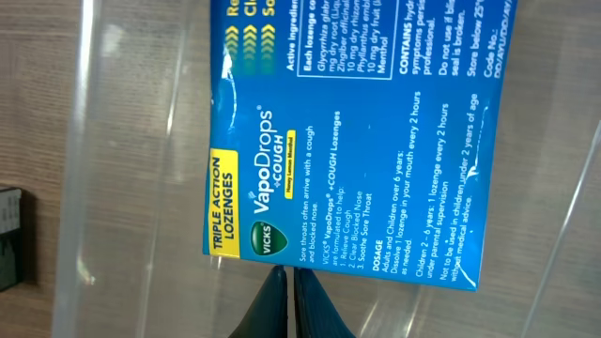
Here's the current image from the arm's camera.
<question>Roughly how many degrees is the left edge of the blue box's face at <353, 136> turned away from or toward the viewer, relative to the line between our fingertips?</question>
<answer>9° away from the viewer.</answer>
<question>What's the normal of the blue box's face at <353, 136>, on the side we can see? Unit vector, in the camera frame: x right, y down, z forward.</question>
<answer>[-0.15, 0.16, -0.98]</answer>
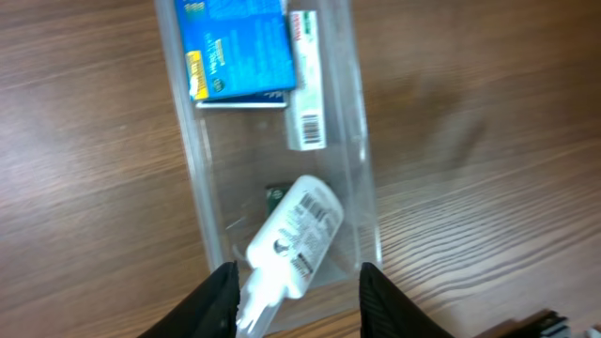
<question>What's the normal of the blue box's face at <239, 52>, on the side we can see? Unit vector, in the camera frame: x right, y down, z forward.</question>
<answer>[0.23, 0.15, -0.96]</answer>
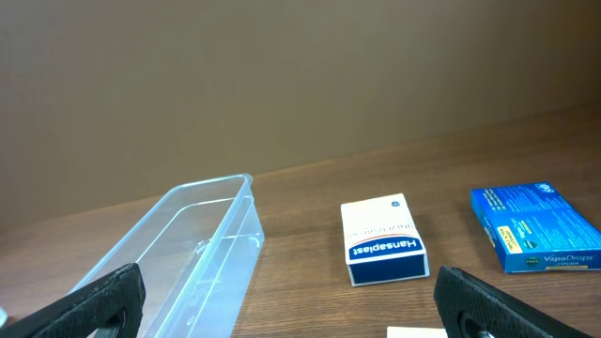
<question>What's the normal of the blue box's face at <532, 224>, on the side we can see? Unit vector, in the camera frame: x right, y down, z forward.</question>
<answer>[-0.26, -0.87, -0.42]</answer>
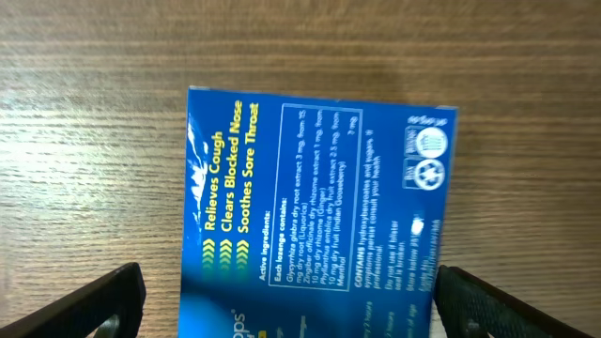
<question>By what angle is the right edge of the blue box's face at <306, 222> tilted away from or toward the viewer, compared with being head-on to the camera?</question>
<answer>3° away from the viewer.</answer>
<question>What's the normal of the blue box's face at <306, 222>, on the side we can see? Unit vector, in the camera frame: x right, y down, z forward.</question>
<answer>[0.03, -0.01, -1.00]</answer>
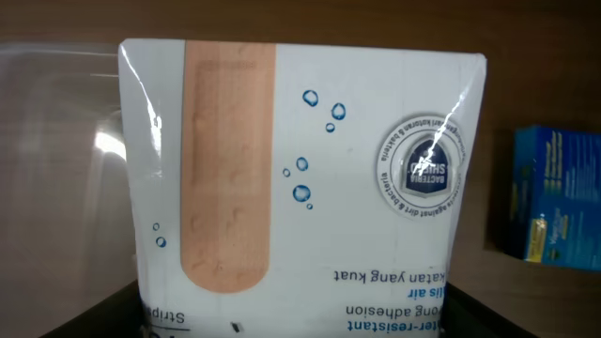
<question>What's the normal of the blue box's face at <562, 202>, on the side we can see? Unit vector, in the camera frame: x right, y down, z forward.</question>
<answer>[-0.04, -0.09, -0.99]</answer>
